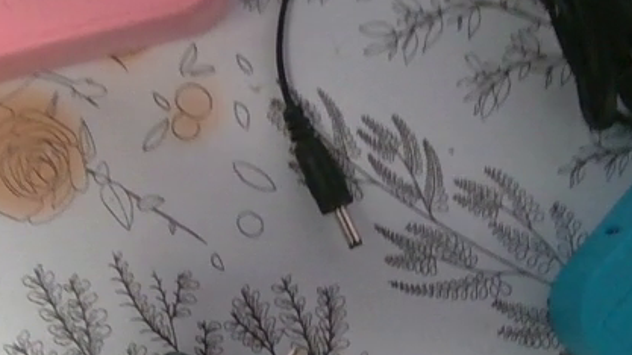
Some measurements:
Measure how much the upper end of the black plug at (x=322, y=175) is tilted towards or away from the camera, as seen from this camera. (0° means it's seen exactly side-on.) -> 1° towards the camera
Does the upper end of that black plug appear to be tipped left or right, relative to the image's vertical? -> Left
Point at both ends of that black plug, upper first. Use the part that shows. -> (x=287, y=104) and (x=358, y=245)
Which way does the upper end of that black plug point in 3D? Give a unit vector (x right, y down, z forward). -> (-0.45, -0.89, -0.01)
